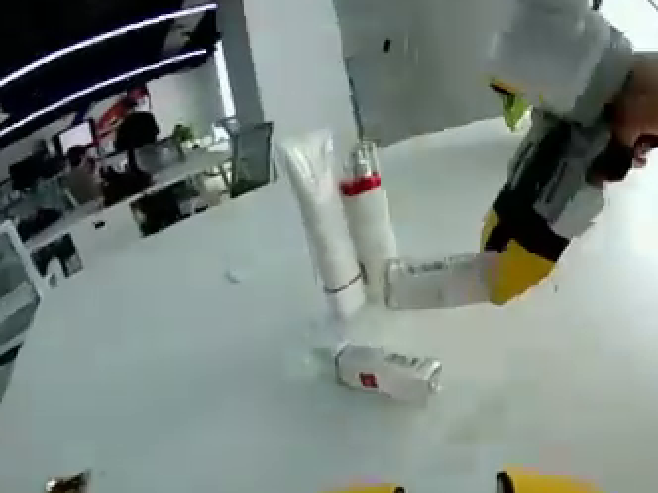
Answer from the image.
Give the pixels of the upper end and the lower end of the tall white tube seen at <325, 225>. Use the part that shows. <301, 134> and <352, 315>
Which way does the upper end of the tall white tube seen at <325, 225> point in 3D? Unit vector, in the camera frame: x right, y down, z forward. [-0.27, -0.91, -0.32]
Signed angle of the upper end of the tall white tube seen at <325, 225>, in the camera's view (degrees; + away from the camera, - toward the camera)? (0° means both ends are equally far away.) -17
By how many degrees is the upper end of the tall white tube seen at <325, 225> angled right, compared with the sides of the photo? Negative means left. -16
